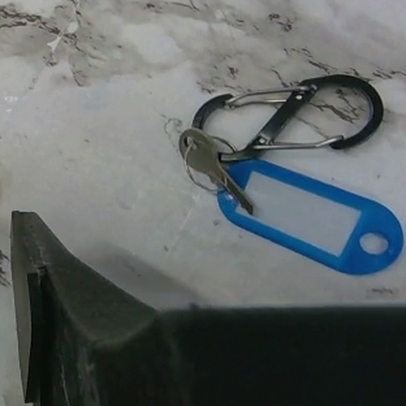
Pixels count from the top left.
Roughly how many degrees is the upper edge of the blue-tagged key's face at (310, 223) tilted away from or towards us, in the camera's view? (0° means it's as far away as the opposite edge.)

0 deg.

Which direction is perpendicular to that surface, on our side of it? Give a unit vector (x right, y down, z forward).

[-0.18, -0.04, -0.98]

